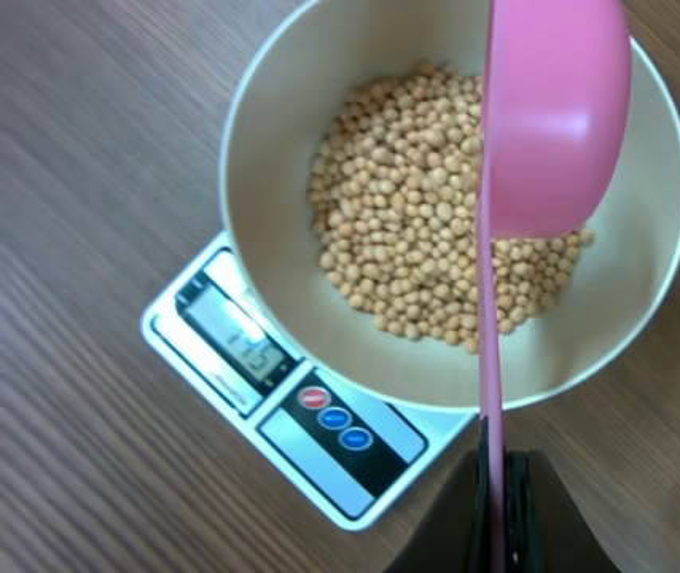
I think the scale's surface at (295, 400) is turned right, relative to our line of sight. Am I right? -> No.
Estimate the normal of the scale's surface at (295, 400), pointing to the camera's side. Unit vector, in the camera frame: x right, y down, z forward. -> x=-0.29, y=-0.01, z=-0.96
